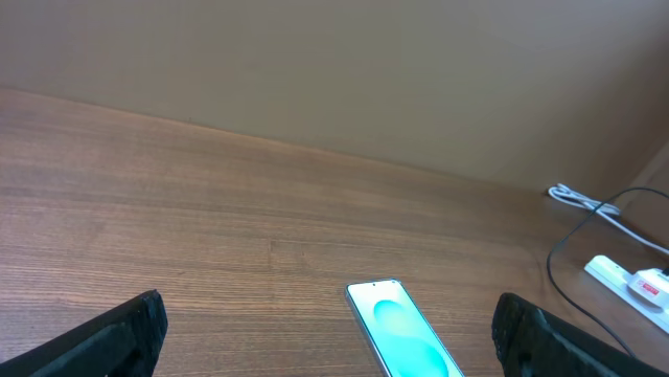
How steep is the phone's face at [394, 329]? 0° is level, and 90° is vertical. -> 3 degrees
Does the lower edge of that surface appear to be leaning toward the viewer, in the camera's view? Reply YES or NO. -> YES
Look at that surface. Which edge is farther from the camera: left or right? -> The right edge
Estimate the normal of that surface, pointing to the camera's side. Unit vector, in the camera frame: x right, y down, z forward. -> x=0.26, y=-0.83, z=-0.50
